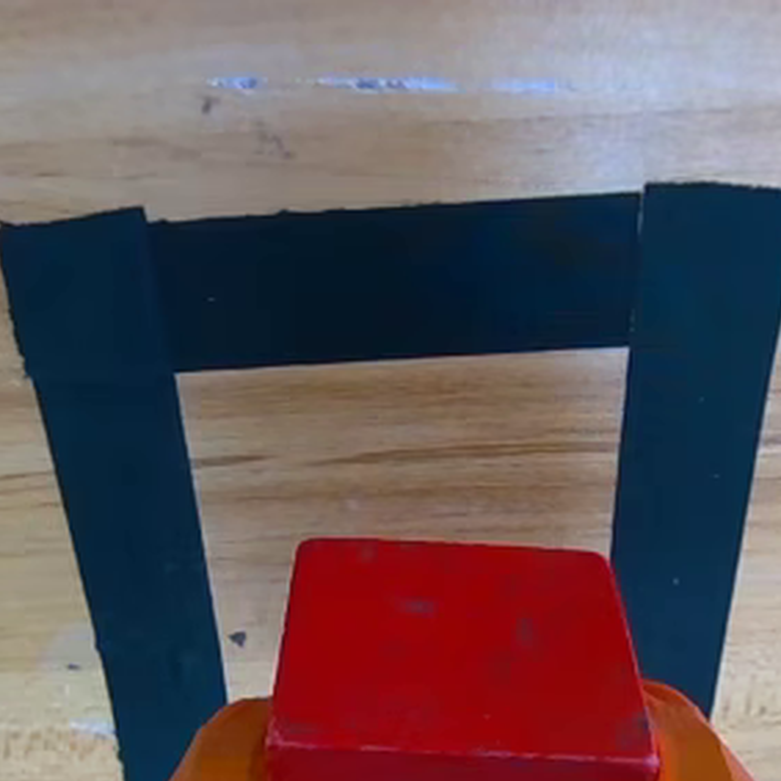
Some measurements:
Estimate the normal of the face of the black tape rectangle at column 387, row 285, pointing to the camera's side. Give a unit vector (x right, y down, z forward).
x=0.01, y=0.36, z=-0.93

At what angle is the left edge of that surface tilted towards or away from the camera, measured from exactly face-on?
0°

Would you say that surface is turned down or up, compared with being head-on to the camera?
Down

